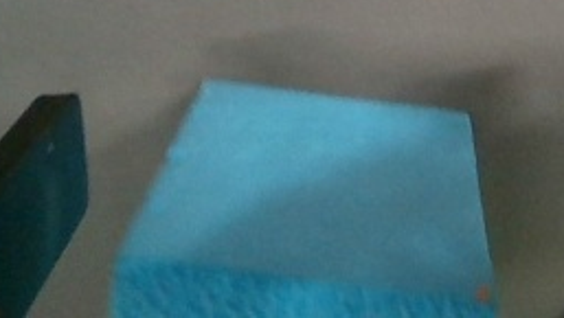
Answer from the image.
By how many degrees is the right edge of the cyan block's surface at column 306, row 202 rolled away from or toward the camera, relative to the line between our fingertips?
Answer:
Away by 5°.
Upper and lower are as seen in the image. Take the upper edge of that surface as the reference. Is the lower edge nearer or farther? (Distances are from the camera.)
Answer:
Nearer.
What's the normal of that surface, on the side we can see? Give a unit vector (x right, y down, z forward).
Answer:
(0.03, -0.82, -0.56)
